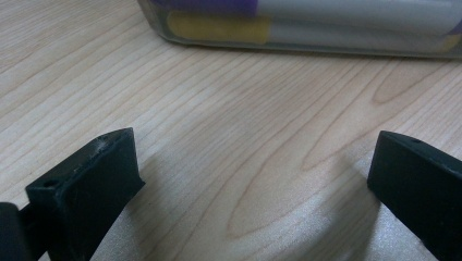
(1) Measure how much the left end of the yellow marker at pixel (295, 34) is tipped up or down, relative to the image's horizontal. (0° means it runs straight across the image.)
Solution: 4° up.
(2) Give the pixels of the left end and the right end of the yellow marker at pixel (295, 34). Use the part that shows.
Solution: (168, 26) and (458, 44)
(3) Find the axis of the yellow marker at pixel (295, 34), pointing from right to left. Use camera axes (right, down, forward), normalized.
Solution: [-1.00, -0.06, 0.00]
